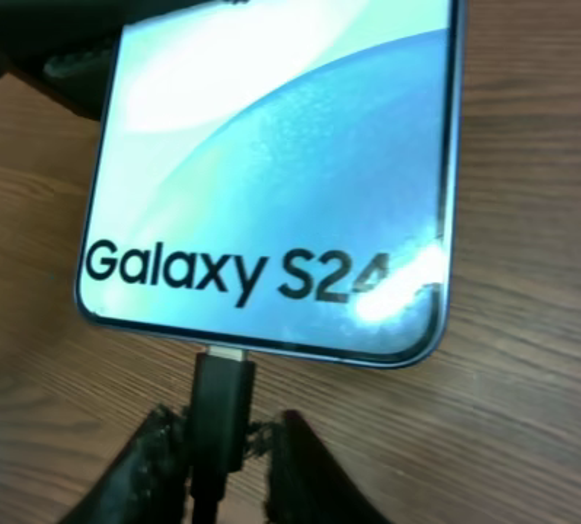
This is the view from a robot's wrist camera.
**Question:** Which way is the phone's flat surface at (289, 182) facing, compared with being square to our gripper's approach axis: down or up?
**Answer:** up

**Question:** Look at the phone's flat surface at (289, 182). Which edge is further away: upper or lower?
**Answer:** upper

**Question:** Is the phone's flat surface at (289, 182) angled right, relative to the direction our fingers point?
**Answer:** no

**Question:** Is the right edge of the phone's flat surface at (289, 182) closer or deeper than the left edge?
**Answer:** closer

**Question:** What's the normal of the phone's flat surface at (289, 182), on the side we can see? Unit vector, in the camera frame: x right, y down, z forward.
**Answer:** (-0.29, -0.17, -0.94)

